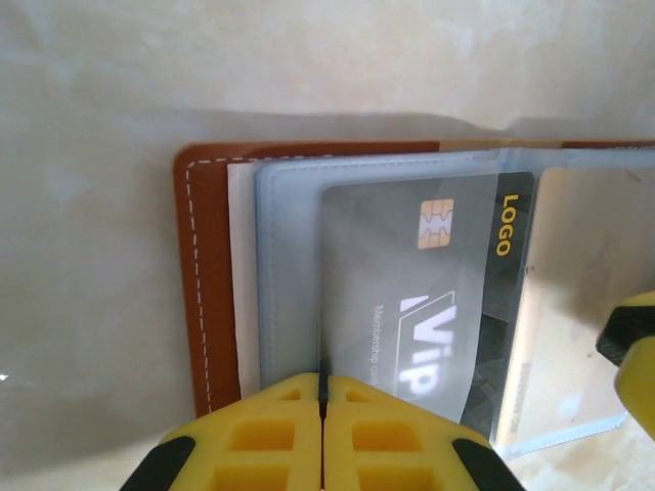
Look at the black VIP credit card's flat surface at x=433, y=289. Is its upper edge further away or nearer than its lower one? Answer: nearer
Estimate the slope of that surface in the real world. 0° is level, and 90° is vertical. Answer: 4°
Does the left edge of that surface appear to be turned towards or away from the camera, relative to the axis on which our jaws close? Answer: towards
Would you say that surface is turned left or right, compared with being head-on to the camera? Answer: right
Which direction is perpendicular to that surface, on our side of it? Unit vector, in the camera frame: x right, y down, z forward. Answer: [0.35, 0.29, -0.89]
